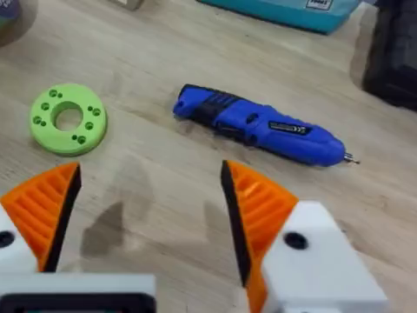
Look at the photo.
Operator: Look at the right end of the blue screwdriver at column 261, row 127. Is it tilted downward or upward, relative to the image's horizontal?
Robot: Down
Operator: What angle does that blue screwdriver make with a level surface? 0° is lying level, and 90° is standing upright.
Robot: 2 deg
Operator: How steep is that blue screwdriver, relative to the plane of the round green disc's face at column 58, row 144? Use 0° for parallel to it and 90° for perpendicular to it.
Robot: 2 deg
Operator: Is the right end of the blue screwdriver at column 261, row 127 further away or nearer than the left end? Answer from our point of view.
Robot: Further away
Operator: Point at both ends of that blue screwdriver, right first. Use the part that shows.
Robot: column 359, row 163 and column 178, row 96
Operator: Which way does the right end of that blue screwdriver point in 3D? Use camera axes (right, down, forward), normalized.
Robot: [0.93, 0.36, 0.12]
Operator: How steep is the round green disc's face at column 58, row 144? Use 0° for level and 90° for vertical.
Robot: 0 deg
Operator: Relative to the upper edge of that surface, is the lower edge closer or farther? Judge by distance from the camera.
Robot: Closer
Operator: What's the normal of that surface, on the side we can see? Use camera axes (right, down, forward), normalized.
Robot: [0.25, -0.27, -0.93]
